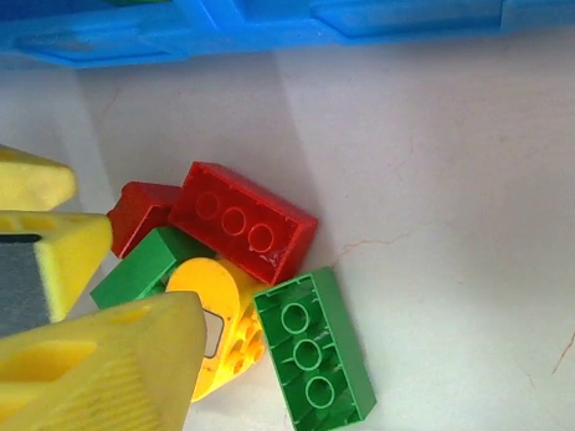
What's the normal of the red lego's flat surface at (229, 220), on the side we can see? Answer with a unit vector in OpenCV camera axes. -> (-0.42, -0.03, -0.91)
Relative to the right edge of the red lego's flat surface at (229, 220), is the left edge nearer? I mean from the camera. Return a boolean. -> false
